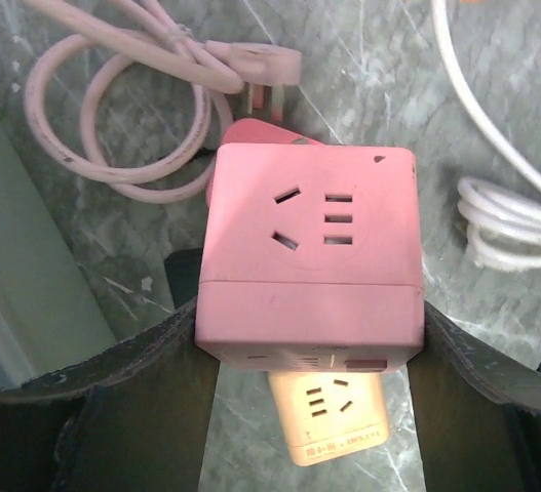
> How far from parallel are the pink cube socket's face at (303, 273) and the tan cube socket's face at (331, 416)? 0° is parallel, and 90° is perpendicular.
33 deg
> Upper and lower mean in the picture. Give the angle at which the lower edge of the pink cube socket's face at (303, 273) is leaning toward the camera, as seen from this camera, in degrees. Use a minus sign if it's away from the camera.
19
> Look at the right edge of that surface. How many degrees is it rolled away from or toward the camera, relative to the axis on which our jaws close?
Toward the camera by 1 deg
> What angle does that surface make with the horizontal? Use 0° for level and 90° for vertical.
34 deg
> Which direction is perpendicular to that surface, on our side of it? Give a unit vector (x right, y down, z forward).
(-0.15, -0.38, -0.91)
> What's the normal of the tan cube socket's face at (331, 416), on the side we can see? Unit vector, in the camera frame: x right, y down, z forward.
(0.01, 0.16, -0.99)
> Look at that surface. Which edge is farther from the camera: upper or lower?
The lower edge
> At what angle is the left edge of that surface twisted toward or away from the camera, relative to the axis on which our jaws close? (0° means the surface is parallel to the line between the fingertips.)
Toward the camera by 9 deg
